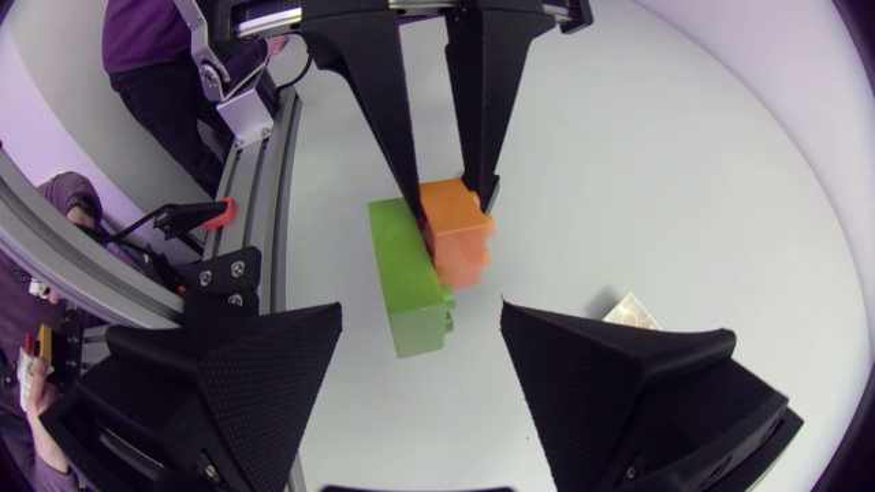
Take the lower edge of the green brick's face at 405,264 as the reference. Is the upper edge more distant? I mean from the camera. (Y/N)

Y

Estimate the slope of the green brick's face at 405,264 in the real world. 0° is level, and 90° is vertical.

14 deg

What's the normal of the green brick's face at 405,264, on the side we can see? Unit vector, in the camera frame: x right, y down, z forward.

(0.00, -0.64, -0.77)

